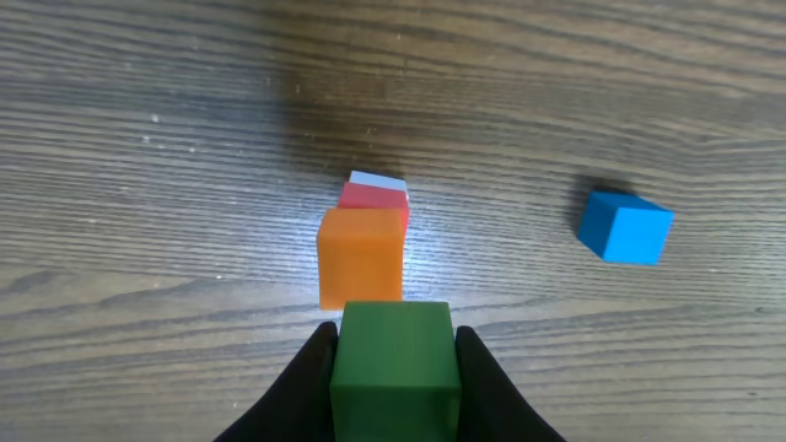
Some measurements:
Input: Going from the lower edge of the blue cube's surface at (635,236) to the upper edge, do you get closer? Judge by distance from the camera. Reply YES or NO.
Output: YES
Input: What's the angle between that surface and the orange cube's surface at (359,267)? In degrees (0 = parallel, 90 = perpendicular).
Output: 5°.
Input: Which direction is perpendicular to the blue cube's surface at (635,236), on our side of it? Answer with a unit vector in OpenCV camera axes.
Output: (0.01, 0.31, -0.95)
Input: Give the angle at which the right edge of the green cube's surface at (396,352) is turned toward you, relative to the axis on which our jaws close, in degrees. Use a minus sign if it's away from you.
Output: 0
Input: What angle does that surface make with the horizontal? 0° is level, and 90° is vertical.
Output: 78°.
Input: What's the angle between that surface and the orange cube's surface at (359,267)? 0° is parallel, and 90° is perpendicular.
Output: 73°.
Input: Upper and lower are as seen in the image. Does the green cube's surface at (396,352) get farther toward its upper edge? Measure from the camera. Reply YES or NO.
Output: YES
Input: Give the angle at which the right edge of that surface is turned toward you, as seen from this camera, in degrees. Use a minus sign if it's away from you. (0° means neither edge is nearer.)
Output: -3
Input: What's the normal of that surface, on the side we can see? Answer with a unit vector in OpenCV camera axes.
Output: (0.03, -0.86, -0.50)
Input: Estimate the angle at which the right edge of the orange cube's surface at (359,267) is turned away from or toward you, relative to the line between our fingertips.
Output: 2° away from me.
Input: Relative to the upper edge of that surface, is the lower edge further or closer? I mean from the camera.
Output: Further.
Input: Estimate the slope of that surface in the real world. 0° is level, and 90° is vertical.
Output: 5°.
